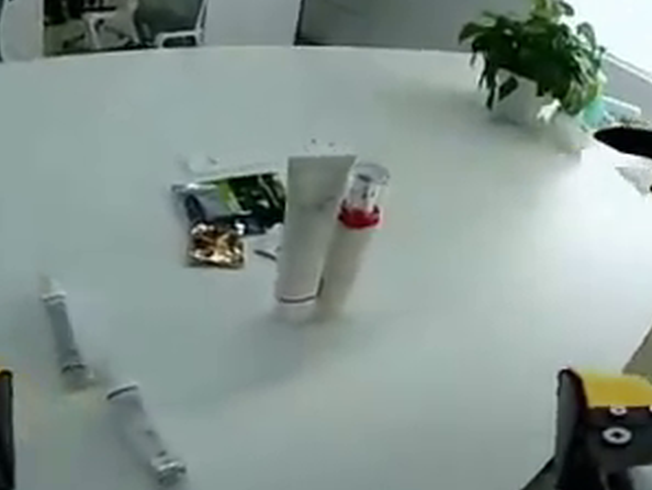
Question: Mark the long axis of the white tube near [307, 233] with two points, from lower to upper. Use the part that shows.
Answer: [291, 316] and [323, 149]

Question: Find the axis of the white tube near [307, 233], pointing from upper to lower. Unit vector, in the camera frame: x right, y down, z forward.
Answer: [-0.17, 0.79, 0.59]

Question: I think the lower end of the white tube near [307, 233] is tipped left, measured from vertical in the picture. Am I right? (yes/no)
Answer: Yes.

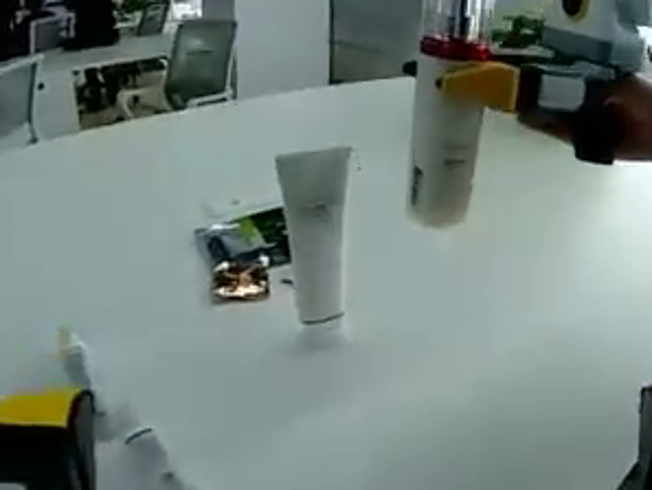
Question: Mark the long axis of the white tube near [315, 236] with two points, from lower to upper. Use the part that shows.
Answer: [321, 324] and [311, 148]

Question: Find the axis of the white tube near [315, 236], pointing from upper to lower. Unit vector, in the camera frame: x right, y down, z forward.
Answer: [0.04, 0.87, 0.49]

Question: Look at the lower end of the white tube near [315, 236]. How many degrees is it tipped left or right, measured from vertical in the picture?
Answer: Right by 3°.

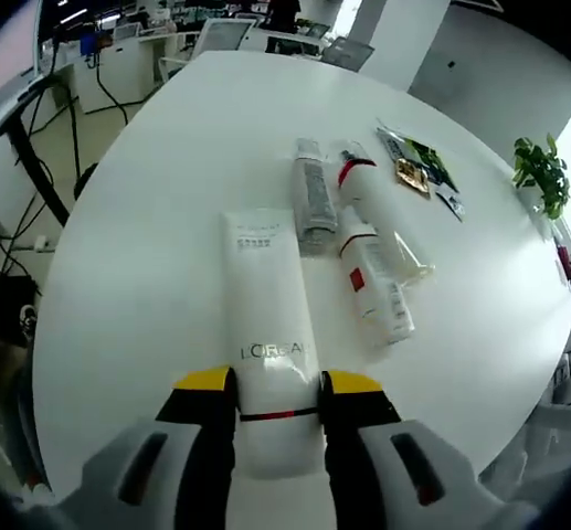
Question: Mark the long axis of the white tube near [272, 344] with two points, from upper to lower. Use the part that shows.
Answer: [259, 209] and [290, 476]

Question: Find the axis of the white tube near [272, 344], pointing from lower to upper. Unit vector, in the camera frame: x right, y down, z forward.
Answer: [-0.13, -0.83, 0.55]

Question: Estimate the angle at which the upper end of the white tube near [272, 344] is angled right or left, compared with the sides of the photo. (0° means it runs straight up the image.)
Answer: Left by 7°.

